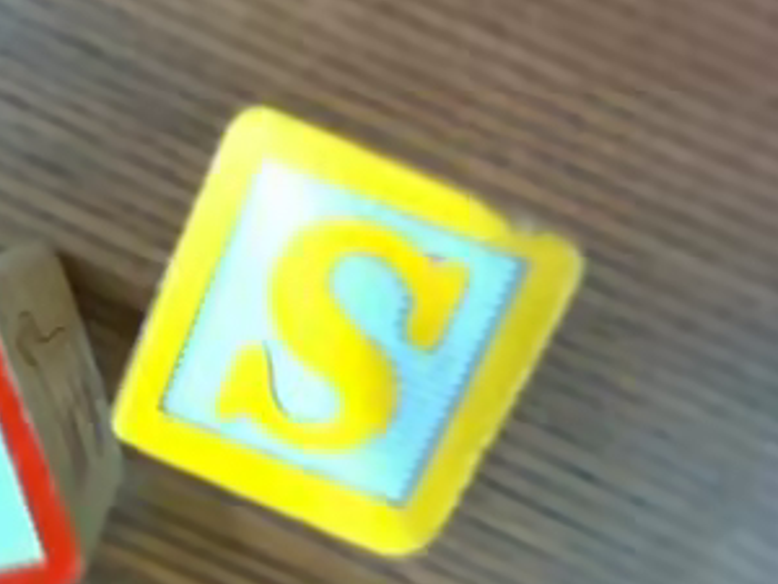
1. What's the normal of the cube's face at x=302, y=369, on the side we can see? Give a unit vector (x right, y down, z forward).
[0.17, 0.17, -0.97]
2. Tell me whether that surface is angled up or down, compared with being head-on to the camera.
Down
